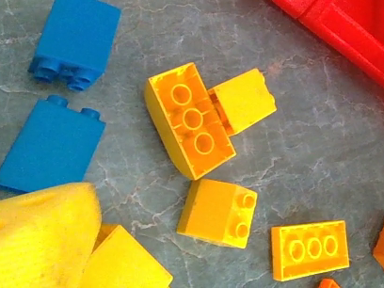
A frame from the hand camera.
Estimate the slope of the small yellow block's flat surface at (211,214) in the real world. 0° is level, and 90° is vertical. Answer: 48 degrees
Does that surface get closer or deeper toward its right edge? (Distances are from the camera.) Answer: Closer
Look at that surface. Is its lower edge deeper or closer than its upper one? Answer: Closer
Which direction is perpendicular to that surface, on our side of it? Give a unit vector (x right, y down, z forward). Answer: (-0.36, -0.33, -0.87)
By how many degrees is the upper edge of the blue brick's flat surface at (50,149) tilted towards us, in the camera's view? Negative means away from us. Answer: -7
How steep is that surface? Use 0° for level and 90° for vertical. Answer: 0 degrees
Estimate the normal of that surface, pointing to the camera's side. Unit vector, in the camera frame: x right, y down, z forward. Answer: (0.43, -0.13, -0.89)
